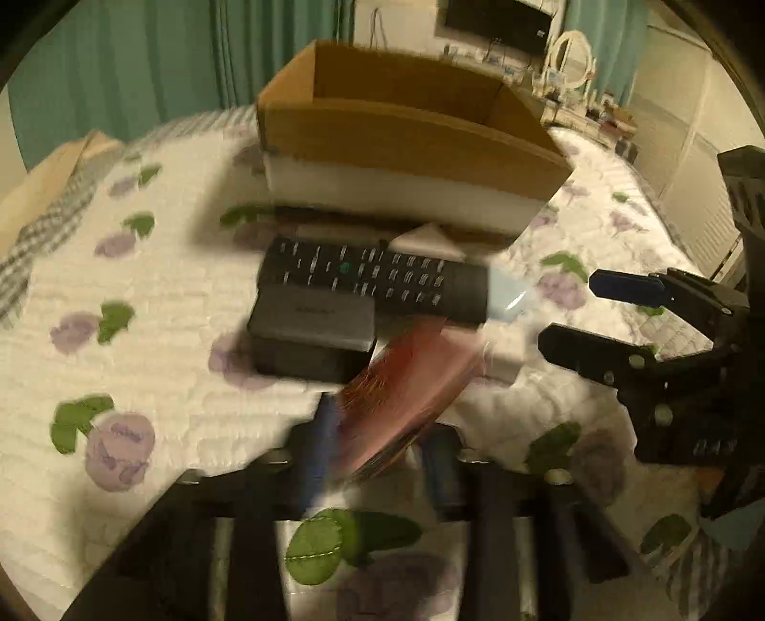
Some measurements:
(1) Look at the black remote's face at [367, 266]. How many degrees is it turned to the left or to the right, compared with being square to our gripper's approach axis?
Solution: left by 7 deg
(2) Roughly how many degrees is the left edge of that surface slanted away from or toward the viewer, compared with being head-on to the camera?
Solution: away by 6 deg
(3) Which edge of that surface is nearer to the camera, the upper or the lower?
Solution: lower
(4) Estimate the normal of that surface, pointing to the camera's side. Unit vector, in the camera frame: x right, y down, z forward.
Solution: (-0.05, -0.30, -0.95)
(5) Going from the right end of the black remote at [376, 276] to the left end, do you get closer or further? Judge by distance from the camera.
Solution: further
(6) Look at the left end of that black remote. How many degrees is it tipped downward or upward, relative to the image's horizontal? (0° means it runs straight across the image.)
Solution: up by 12 deg
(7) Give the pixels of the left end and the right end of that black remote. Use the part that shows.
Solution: [262, 253] and [489, 303]
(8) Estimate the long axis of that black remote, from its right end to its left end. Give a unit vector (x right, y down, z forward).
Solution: (-0.96, -0.23, 0.12)
